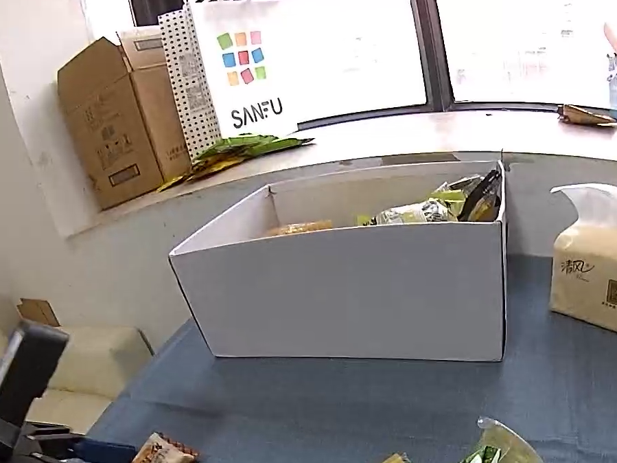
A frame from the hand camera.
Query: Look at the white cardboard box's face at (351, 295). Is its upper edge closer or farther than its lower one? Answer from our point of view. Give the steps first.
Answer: Normal (right, down, forward): (-0.38, 0.38, -0.84)
Result: Closer
